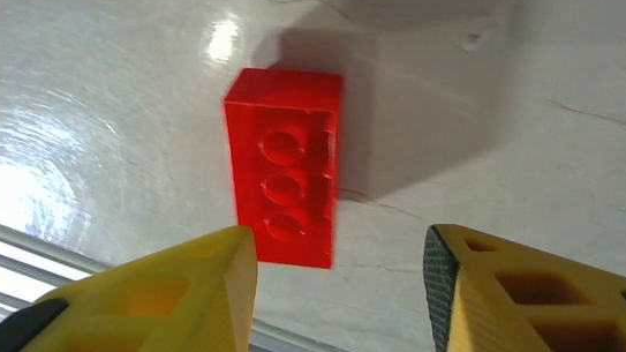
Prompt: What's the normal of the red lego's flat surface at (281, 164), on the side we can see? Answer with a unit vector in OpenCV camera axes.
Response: [-0.07, 0.67, -0.74]

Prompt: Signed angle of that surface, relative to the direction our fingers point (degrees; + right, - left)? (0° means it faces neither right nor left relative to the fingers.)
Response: -1

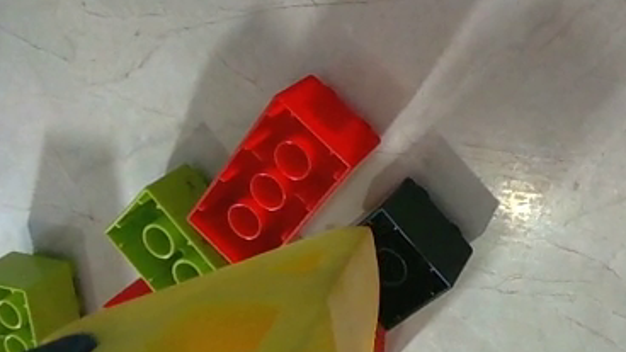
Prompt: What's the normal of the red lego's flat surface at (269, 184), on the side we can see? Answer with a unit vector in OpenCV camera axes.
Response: [-0.52, 0.44, -0.74]

